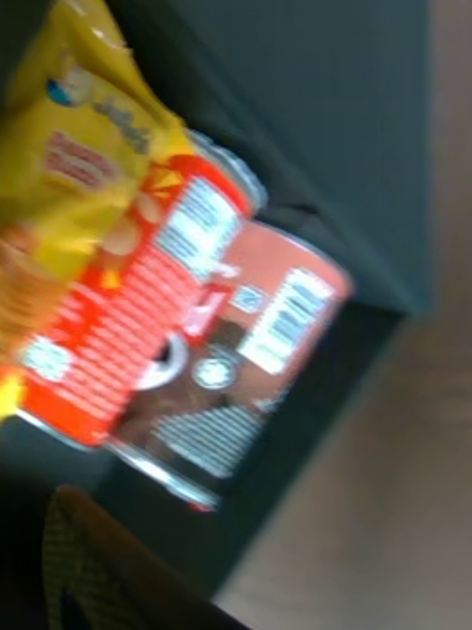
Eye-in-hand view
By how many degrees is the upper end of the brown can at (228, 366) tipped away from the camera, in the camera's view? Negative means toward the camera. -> 6
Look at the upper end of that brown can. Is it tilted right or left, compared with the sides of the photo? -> Right.
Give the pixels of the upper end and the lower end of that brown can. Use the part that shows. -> (304, 240) and (157, 482)
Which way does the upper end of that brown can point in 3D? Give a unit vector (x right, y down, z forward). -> [0.46, -0.87, 0.18]
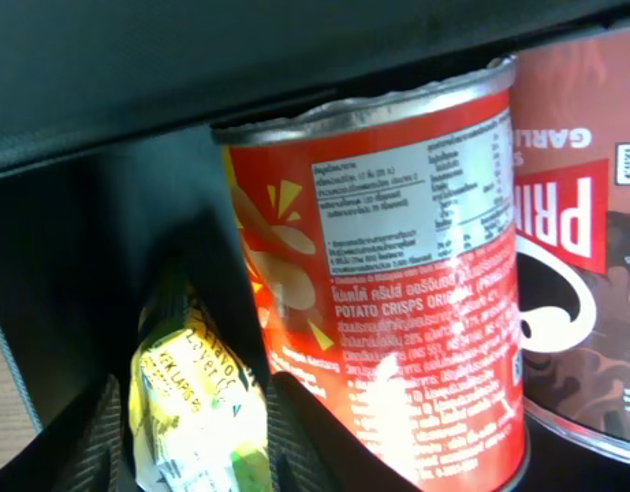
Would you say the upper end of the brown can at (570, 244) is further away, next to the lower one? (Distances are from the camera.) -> No.
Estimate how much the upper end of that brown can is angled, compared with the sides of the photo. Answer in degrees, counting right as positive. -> -2
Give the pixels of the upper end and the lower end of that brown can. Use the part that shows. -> (566, 41) and (577, 448)
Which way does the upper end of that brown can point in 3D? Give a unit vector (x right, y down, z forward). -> [-0.16, -0.94, -0.31]
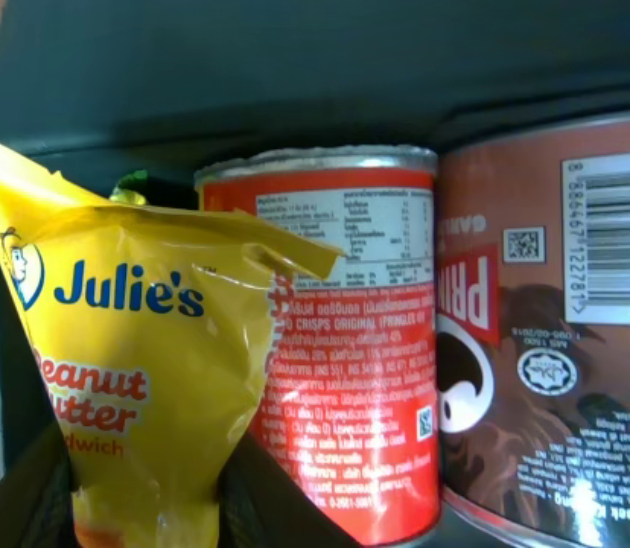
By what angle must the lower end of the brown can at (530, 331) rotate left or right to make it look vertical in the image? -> Turn it 2 deg right.
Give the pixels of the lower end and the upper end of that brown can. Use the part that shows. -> (523, 546) and (536, 126)
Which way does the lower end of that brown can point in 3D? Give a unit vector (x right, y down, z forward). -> [-0.01, 1.00, 0.07]
